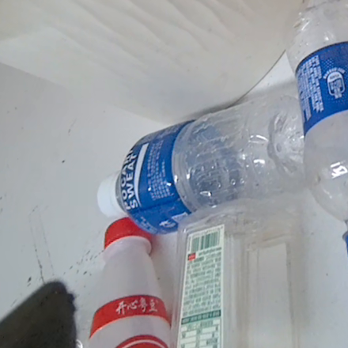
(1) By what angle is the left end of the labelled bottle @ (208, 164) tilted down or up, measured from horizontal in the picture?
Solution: 19 degrees down
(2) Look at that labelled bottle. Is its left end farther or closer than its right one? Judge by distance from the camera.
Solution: farther
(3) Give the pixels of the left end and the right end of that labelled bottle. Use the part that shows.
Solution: (98, 203) and (306, 130)
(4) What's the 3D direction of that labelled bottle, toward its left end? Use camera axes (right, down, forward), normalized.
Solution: [-0.74, 0.22, 0.64]
